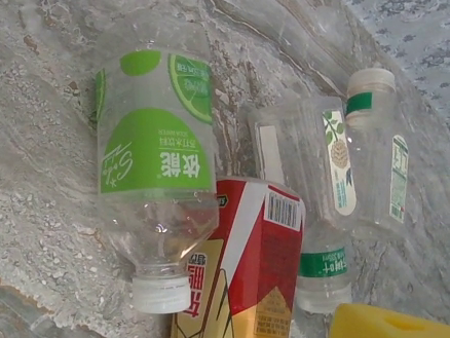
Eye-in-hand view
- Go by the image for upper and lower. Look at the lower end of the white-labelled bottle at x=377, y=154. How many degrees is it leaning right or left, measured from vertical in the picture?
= 5° right
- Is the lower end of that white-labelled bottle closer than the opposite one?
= yes
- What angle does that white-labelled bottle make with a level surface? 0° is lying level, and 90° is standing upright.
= 8°
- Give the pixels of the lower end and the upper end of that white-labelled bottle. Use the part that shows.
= x=385, y=240 and x=369, y=68
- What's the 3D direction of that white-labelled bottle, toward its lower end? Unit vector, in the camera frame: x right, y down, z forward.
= [-0.07, 0.90, -0.44]
